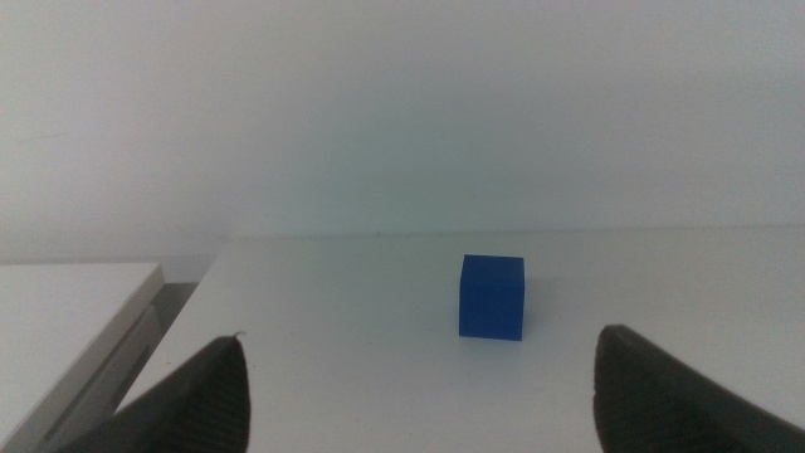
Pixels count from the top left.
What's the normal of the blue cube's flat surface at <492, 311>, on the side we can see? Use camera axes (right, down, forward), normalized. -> (-0.23, 0.39, -0.89)
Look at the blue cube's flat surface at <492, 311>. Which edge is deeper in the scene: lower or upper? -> Lower.
